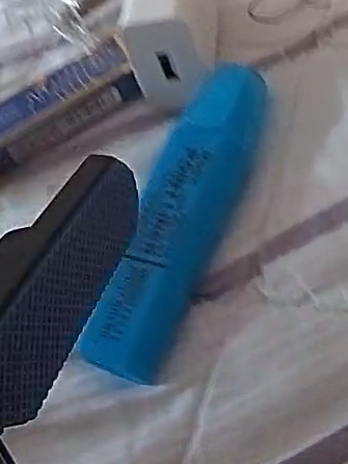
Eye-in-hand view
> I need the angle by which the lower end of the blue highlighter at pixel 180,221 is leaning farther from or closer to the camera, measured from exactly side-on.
24 degrees closer
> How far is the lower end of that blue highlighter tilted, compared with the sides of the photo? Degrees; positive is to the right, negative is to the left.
-21
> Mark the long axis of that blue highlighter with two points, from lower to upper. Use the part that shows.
123,377 and 242,65
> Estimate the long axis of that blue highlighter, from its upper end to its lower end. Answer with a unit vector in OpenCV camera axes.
x=-0.35, y=0.86, z=-0.37
